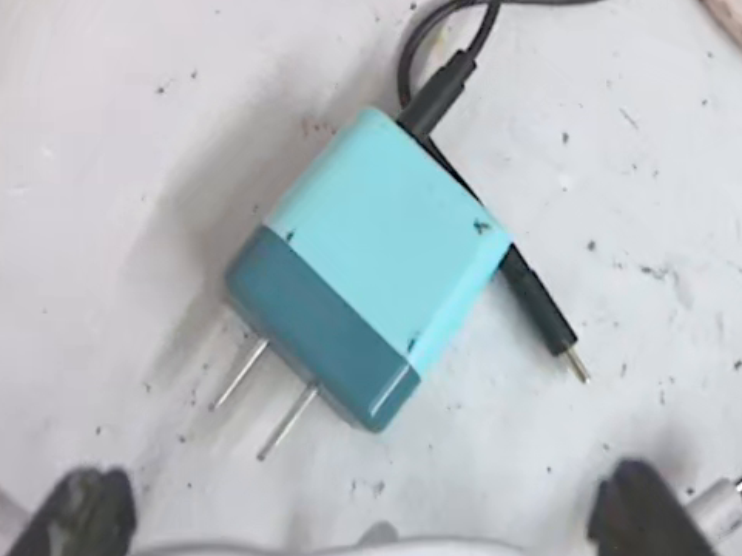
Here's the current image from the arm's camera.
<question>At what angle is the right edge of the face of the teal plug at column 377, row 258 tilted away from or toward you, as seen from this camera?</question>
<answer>Away from me by 11°.</answer>
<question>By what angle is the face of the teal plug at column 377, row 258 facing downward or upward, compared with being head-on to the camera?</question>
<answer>Upward by 6°.</answer>
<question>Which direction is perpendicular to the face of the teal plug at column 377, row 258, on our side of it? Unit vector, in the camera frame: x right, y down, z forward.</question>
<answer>(0.19, -0.09, -0.98)</answer>
